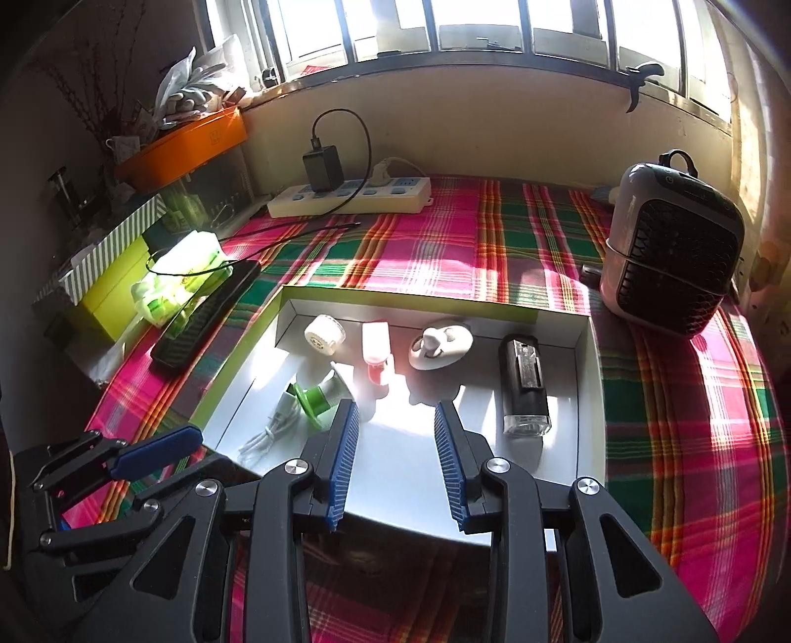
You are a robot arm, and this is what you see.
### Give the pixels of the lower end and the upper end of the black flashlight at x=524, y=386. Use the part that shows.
x=527, y=439 and x=518, y=333

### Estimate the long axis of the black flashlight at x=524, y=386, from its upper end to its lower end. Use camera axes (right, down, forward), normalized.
x=-0.14, y=0.75, z=-0.64

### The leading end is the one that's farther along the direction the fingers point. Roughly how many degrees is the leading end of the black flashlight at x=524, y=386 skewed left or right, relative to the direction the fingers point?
right by 10 deg

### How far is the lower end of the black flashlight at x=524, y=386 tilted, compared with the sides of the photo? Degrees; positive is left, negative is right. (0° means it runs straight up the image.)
-5

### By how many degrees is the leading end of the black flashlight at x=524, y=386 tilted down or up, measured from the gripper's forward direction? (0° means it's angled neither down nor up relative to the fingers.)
up by 37 deg

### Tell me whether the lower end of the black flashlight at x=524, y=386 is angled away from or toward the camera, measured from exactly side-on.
toward

